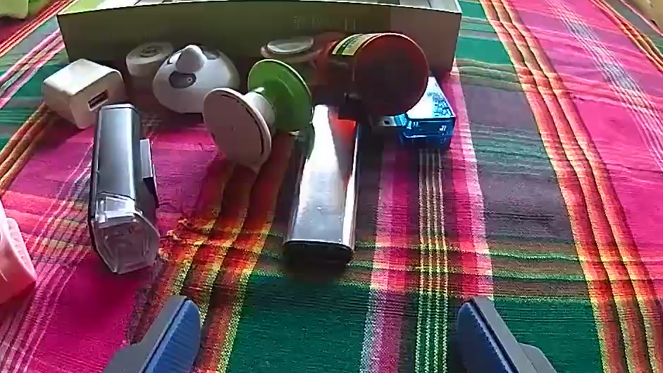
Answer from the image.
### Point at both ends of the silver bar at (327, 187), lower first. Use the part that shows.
(316, 267) and (338, 107)

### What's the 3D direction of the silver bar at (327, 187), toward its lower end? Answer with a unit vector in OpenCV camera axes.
[-0.09, 0.69, -0.72]

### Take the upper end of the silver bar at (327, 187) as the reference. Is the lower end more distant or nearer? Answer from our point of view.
nearer

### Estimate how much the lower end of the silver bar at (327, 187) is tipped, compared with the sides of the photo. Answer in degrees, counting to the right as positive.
-8

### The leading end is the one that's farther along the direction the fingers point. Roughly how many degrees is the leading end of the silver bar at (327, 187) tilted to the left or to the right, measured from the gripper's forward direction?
7° right

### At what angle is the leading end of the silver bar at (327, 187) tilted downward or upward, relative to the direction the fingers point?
30° up

